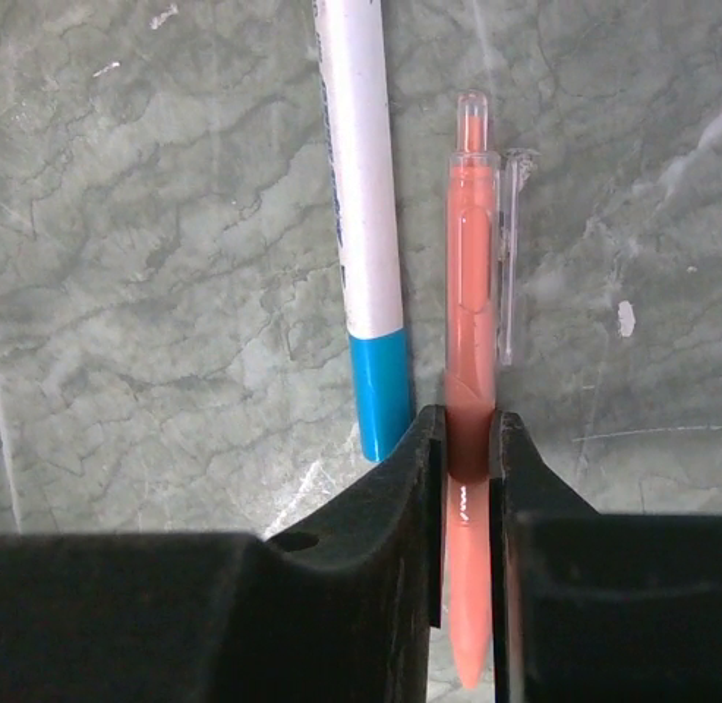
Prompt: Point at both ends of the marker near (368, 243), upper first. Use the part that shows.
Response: (347, 0) and (387, 459)

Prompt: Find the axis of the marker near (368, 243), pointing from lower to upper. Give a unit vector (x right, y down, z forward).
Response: x=-0.09, y=-0.95, z=-0.29

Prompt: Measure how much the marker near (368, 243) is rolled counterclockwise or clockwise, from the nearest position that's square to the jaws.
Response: counterclockwise by 2 deg

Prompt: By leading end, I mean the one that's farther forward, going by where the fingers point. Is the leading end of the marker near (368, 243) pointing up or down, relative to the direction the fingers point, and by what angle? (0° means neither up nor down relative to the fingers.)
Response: up by 58 deg

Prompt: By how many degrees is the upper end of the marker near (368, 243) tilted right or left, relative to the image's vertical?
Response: left by 5 deg

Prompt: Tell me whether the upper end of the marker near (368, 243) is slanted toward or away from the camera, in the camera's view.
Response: toward the camera

